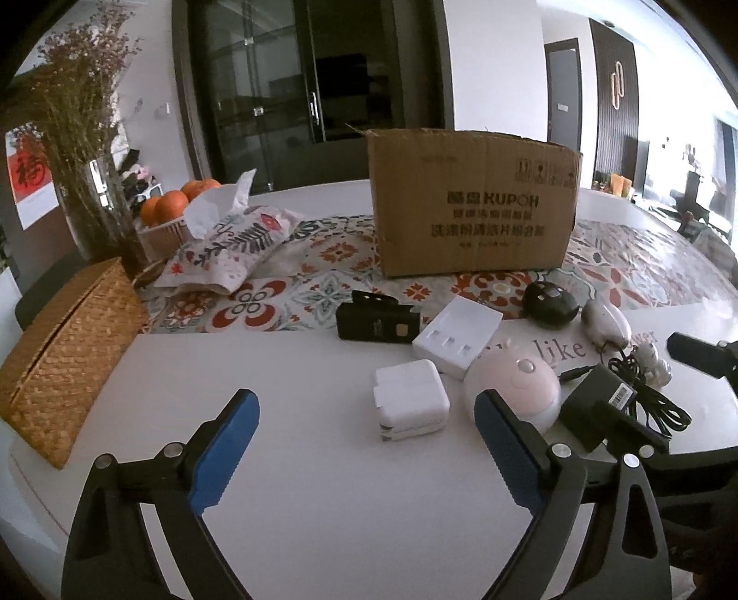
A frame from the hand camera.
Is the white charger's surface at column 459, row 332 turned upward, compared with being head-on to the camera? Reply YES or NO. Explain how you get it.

Normal (right, down, forward): x=-0.06, y=-0.78, z=-0.62
Result: YES

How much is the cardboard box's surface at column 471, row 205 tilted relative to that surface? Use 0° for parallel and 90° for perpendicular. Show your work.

Normal (right, down, forward): x=0.02, y=0.62, z=-0.79
Other normal: x=-0.06, y=-0.78, z=-0.62
Result: 90°

